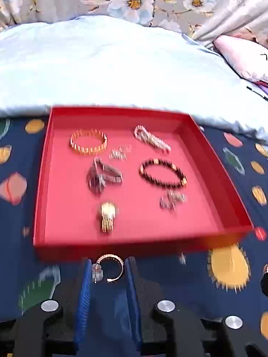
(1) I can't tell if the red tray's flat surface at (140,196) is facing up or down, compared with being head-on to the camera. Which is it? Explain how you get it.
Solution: Normal (right, down, forward): x=0.19, y=-0.67, z=-0.72
Result: up
